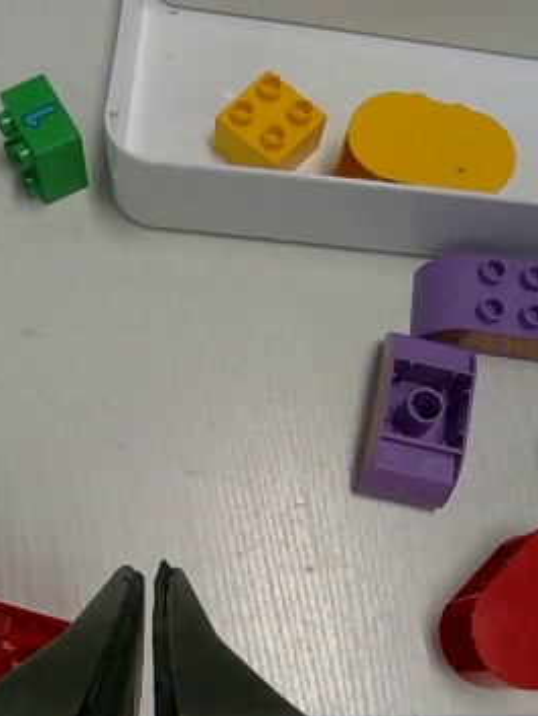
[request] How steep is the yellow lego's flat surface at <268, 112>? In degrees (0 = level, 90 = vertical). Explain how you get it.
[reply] Normal (right, down, forward): x=0.11, y=-0.39, z=-0.91
Up: x=0.13, y=-0.39, z=-0.91
Result: 1°.
